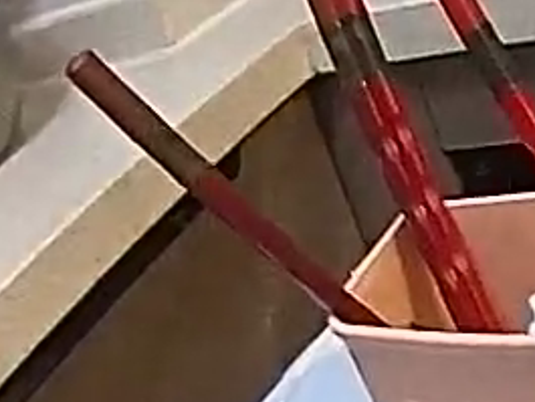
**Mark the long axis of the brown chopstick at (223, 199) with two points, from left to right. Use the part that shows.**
(72, 57) and (380, 336)

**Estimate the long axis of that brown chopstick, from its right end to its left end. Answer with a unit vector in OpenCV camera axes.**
x=-0.71, y=-0.61, z=-0.35

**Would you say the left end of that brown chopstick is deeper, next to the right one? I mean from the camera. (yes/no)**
No

